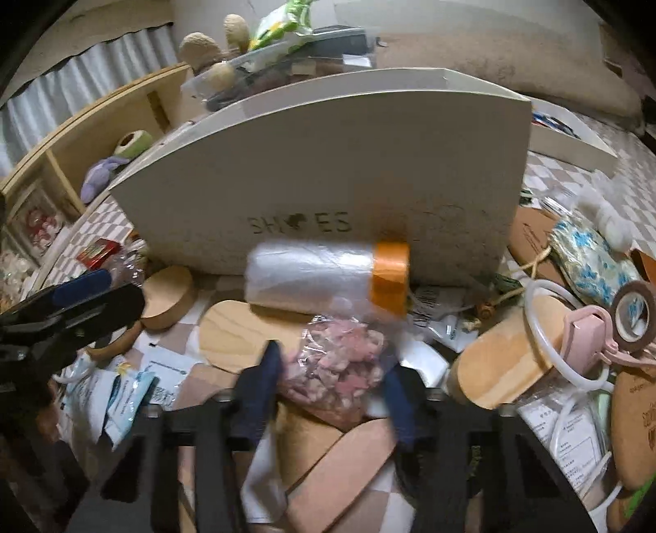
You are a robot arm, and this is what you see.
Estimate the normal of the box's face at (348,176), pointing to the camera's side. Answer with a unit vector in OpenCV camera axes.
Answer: x=-0.25, y=0.72, z=-0.64
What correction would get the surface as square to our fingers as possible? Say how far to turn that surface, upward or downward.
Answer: turn it 37° up
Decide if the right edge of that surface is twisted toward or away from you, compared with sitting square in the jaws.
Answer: toward
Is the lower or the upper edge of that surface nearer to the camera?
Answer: upper
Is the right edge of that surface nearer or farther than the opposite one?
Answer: nearer
